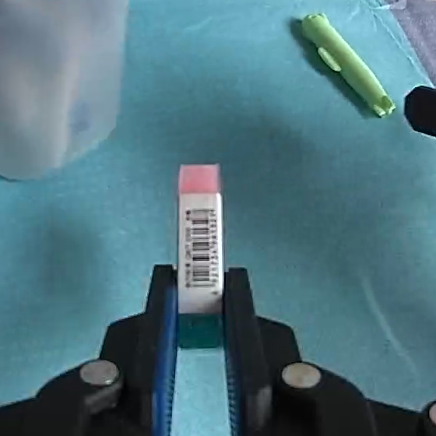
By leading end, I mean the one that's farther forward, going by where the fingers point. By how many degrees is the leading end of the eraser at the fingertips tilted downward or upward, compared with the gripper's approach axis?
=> Up by 52°
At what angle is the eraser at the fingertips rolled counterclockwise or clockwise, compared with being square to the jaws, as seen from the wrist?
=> CCW by 2°
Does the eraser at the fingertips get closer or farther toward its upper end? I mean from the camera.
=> Farther
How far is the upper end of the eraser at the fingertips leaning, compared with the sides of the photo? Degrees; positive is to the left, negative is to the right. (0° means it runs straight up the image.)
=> 1
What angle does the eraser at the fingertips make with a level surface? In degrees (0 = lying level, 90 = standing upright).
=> 7°
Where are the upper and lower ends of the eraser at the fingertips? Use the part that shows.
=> [198, 164] and [201, 315]
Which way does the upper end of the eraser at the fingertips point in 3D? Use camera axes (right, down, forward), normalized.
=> [-0.03, -0.96, 0.28]
